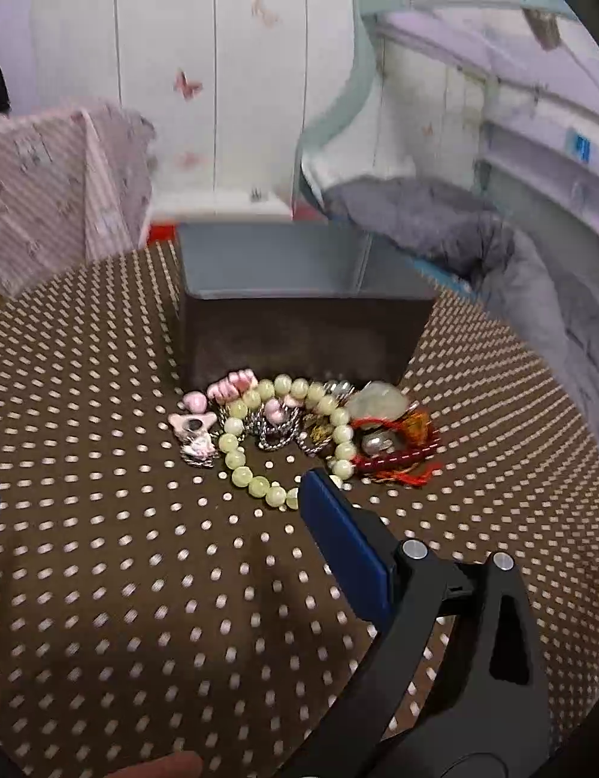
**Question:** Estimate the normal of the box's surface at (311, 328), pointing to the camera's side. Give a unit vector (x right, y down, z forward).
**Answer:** [0.25, 0.72, -0.65]

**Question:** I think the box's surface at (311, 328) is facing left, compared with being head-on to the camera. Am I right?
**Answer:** No

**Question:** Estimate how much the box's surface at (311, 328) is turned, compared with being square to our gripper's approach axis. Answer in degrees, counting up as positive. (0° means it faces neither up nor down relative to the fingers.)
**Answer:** -28

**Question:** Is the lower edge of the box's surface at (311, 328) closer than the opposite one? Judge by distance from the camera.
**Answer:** No

